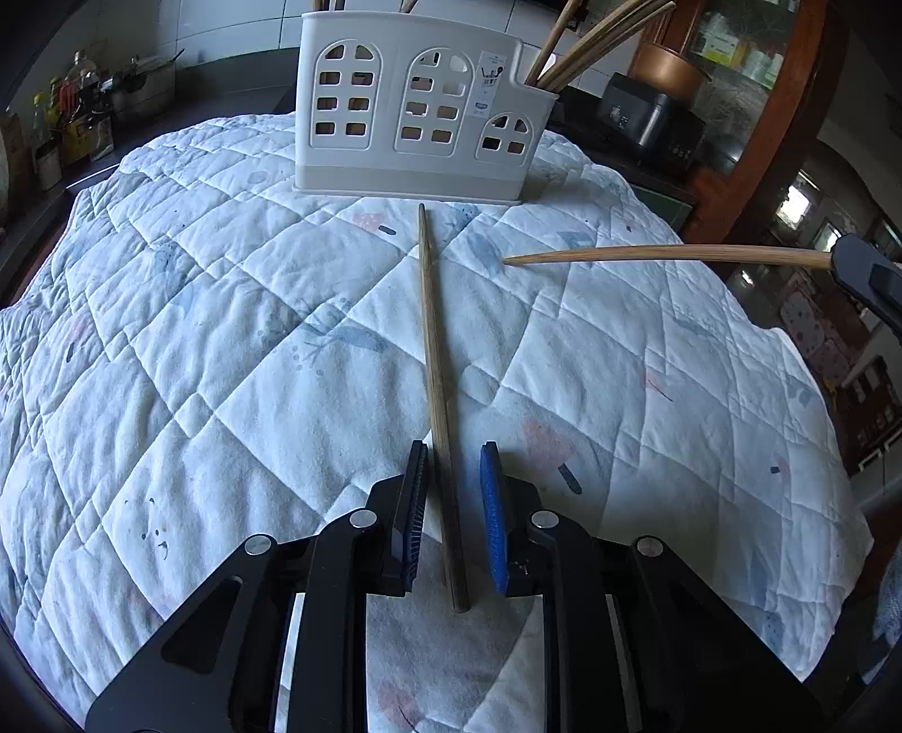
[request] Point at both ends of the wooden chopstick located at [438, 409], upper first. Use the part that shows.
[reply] [421, 203] and [460, 612]
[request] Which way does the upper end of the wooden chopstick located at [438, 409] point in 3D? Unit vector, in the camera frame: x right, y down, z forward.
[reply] (-0.10, -0.81, 0.58)
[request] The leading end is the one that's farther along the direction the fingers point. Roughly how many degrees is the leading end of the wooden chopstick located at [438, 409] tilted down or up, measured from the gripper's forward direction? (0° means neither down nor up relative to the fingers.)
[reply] Up by 39 degrees.
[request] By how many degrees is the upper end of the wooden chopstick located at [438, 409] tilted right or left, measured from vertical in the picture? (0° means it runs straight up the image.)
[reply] Left by 5 degrees.
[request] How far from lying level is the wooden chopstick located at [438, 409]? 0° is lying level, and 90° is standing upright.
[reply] 0 degrees.
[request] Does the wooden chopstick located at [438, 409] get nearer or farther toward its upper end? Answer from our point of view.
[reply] Farther.
